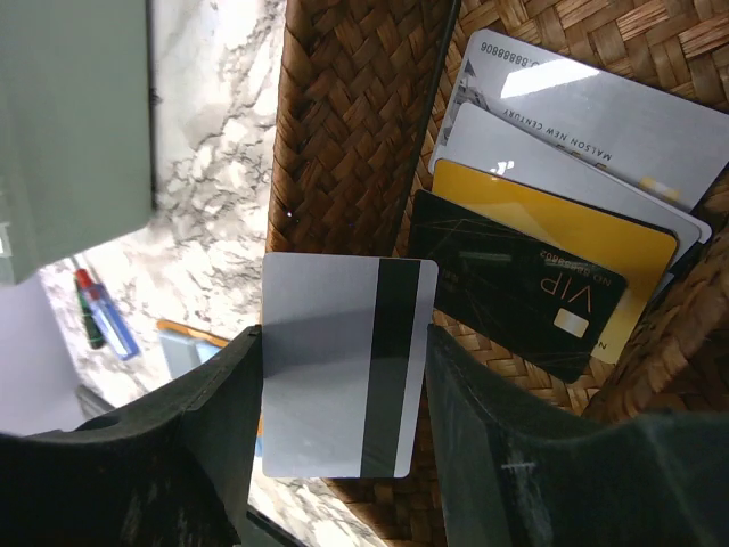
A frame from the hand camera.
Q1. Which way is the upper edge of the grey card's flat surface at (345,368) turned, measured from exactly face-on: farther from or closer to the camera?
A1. Closer

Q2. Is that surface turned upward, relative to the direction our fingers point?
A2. Yes

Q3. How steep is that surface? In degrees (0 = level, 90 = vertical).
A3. 47 degrees

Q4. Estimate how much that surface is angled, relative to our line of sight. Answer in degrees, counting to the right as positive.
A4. 4

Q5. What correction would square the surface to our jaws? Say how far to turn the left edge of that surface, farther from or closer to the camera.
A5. Turn it 6 degrees farther from the camera

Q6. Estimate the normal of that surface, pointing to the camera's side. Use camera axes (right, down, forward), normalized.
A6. x=0.10, y=0.32, z=-0.94

